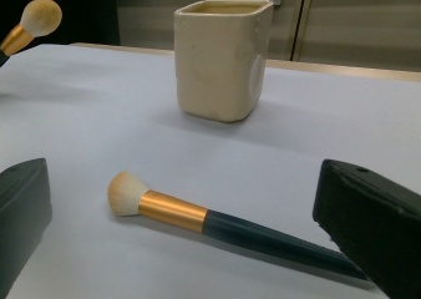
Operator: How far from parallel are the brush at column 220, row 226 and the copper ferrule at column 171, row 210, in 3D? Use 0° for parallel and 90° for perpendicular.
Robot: 0 degrees.
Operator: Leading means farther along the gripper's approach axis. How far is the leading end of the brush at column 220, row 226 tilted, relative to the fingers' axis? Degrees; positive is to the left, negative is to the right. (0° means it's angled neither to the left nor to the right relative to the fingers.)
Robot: 66
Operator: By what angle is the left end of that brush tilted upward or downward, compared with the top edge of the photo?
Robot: 18 degrees up.
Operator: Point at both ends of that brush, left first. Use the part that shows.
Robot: column 107, row 190 and column 367, row 272
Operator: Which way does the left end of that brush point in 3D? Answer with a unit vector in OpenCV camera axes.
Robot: (-0.96, -0.22, 0.16)
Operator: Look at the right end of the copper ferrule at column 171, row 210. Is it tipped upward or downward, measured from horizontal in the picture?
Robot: Down.
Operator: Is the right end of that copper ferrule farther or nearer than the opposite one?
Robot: Nearer.
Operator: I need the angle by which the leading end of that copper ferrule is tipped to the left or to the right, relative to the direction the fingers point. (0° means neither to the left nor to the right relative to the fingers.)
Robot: 66 degrees left.
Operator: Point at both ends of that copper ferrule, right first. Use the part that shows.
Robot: column 204, row 220 and column 139, row 200
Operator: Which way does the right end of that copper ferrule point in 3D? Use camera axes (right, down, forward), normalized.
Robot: (0.96, 0.21, -0.17)
